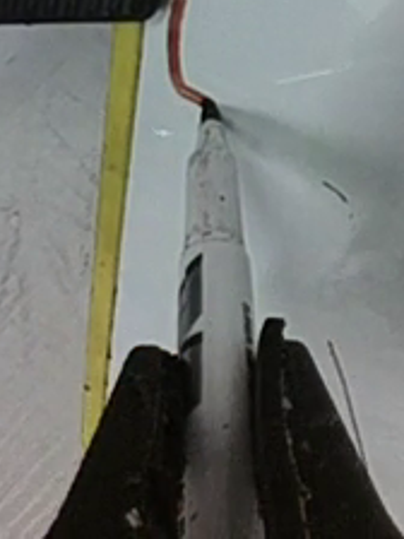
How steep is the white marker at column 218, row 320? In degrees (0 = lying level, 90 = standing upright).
33 degrees.
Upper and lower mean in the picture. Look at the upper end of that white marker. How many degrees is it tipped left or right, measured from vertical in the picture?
Left by 2 degrees.
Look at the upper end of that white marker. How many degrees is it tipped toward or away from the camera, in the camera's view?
Away from the camera by 51 degrees.
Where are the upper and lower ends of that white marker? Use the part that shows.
column 212, row 102 and column 223, row 538
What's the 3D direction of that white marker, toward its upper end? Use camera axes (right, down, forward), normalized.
x=0.00, y=-0.65, z=0.76
